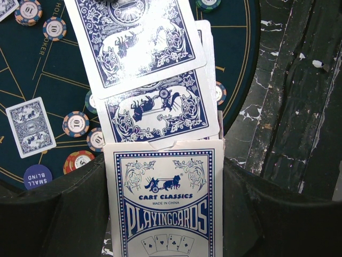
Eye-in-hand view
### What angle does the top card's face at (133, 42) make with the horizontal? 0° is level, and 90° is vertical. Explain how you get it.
Normal (right, down, forward): [-0.02, 0.03, -1.00]
Up: [0.03, -0.04, -1.00]
Result: 5 degrees

